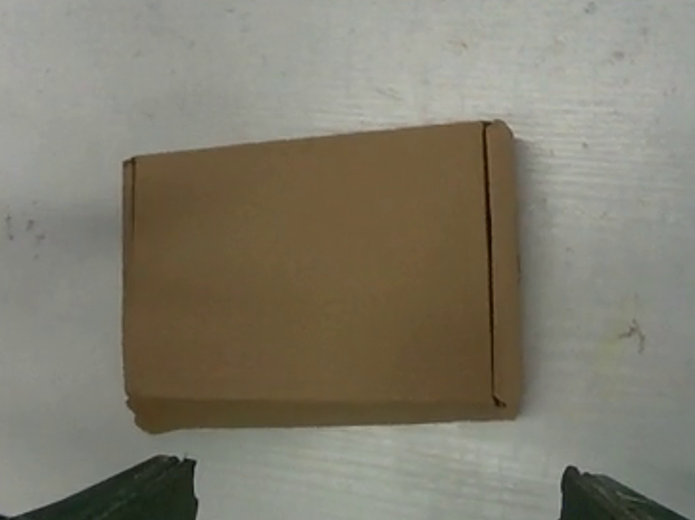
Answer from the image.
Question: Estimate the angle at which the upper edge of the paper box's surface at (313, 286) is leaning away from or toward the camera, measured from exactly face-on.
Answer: 2° toward the camera

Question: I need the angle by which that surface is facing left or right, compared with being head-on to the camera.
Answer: 23° left

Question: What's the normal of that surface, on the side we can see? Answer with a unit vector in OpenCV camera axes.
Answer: [-0.35, 0.01, -0.94]

